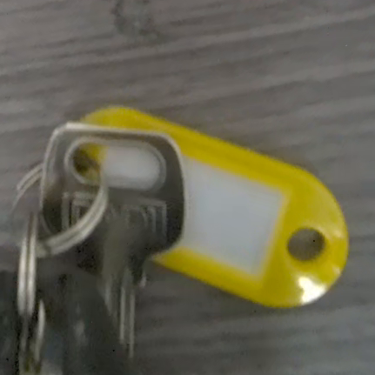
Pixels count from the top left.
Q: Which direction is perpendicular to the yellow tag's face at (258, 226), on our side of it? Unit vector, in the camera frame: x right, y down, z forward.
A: x=0.02, y=0.31, z=-0.95
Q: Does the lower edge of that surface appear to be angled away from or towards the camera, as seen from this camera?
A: away
